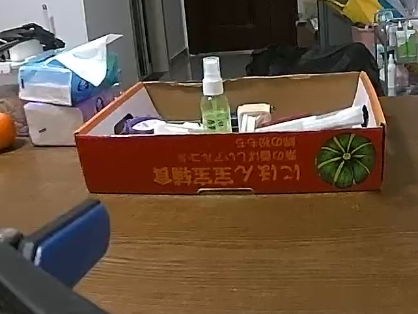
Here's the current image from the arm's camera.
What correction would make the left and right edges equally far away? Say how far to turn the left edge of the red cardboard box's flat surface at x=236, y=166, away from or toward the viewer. turn it toward the viewer by 10 degrees
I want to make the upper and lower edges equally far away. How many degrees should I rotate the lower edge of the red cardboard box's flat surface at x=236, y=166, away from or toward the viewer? turn it toward the viewer by 28 degrees
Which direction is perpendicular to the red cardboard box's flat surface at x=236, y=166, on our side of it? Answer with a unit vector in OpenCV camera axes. x=-0.20, y=0.45, z=-0.87
